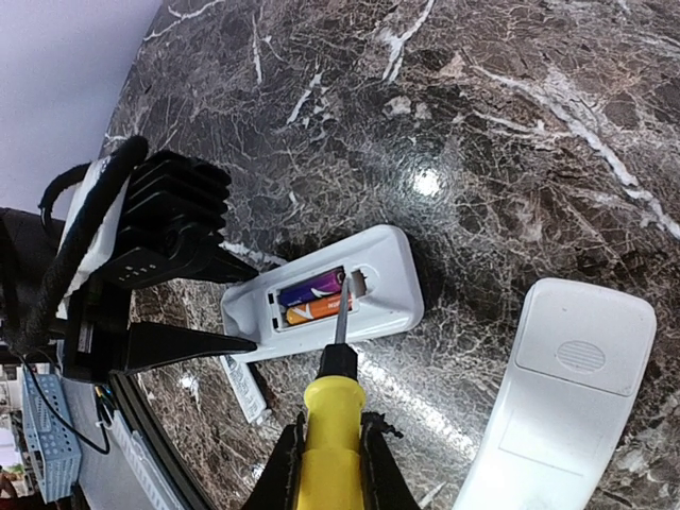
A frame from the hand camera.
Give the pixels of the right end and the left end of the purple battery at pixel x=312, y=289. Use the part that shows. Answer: x=345, y=277 and x=279, y=301
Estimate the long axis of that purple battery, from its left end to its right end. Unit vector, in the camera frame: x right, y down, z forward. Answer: [0.79, -0.32, -0.51]
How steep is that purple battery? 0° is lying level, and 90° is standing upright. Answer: 1°
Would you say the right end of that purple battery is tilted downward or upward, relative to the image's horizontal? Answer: upward
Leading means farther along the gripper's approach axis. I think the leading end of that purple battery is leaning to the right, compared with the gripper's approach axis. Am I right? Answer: no
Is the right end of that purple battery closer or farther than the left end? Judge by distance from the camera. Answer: closer
